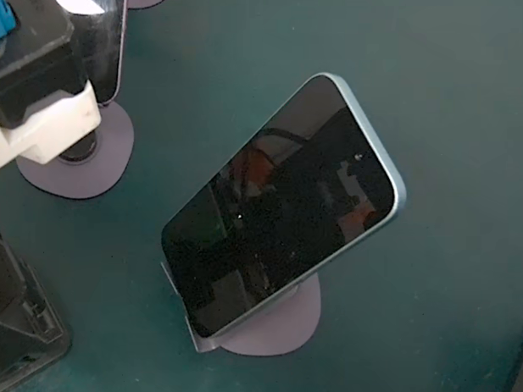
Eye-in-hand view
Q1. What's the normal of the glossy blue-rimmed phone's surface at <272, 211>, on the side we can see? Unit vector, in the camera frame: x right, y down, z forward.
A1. (-0.64, 0.03, -0.77)

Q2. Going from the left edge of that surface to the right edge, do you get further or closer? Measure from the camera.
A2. Closer

